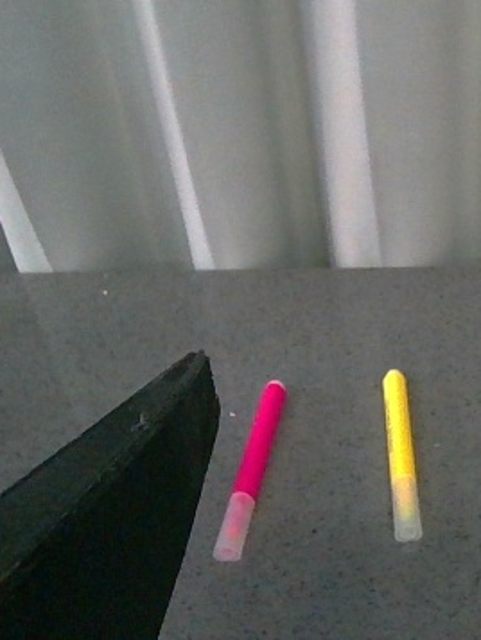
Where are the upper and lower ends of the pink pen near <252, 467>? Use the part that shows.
<277, 381> and <224, 561>
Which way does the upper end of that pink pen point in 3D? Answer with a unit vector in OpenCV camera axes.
(0.24, -0.64, 0.73)
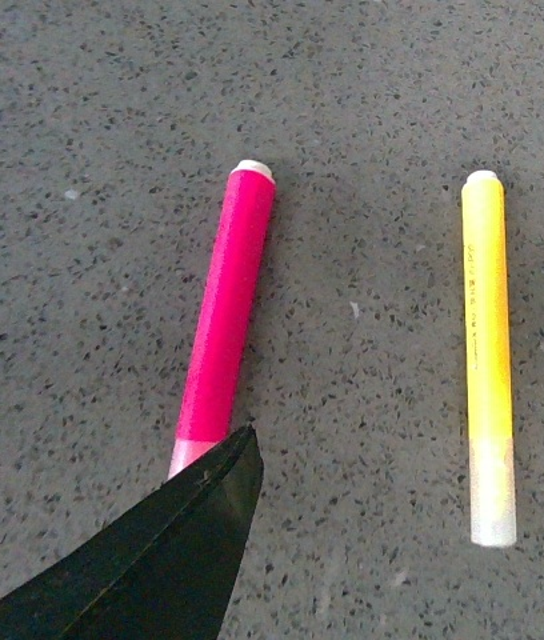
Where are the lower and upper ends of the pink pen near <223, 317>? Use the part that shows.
<193, 478> and <254, 161>
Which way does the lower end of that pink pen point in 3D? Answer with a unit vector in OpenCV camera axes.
(-0.17, 0.97, -0.16)
